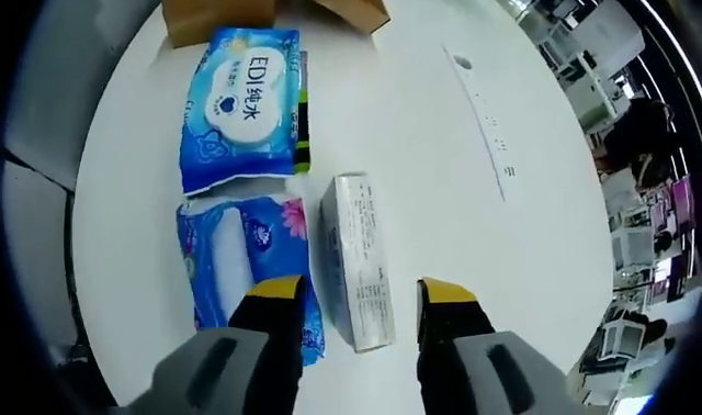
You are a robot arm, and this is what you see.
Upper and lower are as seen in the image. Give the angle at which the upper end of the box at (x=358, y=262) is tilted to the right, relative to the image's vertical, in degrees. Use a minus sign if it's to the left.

-10

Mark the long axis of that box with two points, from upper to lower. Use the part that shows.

(x=344, y=174) and (x=373, y=349)

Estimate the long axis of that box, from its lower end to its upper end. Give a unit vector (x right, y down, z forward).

x=-0.15, y=-0.97, z=0.21

